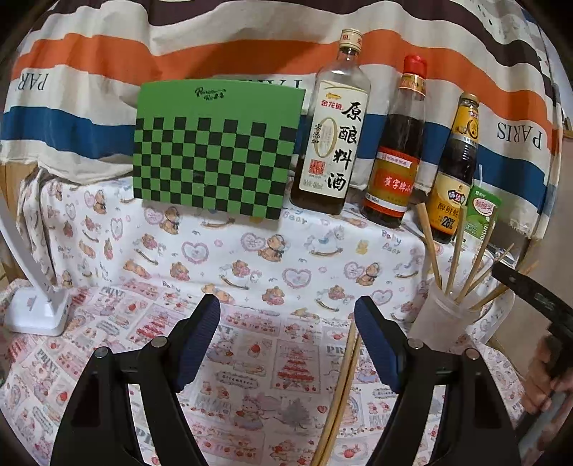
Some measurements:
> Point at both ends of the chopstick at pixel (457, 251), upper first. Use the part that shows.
(463, 205) and (446, 295)
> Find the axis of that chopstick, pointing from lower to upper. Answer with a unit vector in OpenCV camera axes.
[-0.21, -0.89, -0.41]
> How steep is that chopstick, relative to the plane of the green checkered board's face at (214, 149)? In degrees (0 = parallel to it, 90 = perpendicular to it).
1°
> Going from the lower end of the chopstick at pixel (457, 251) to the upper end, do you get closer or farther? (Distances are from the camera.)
Closer
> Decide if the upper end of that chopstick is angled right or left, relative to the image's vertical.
Right
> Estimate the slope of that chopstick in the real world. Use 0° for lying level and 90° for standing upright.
66°
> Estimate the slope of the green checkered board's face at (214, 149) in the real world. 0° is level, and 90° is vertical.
86°
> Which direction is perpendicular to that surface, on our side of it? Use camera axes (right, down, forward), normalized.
[0.00, 0.44, -0.90]
